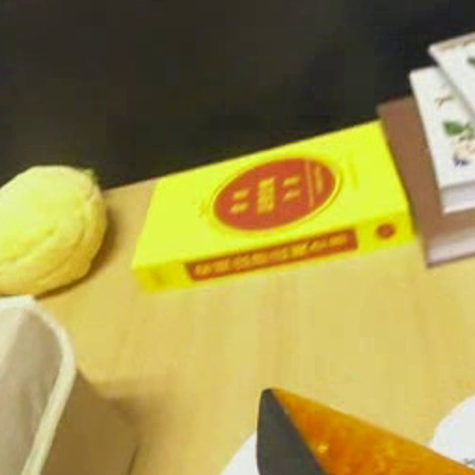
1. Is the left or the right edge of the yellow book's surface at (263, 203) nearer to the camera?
right
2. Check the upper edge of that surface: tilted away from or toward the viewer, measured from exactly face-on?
away
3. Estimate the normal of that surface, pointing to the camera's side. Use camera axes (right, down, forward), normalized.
(-0.32, -0.75, -0.58)
